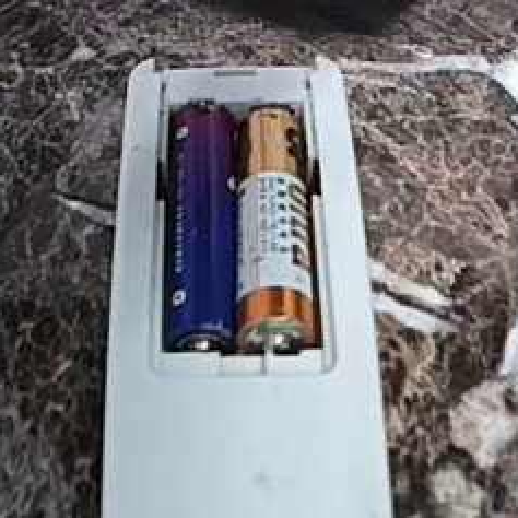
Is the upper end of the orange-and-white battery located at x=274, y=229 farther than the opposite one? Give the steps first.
Ends: upper x=272, y=108; lower x=275, y=350
Axis, lower to upper (right, down, forward): [0.00, -0.82, 0.57]
Result: yes
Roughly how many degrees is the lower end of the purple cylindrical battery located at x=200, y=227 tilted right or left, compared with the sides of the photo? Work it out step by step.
Ends: lower x=200, y=351; upper x=201, y=103
Result: 0 deg
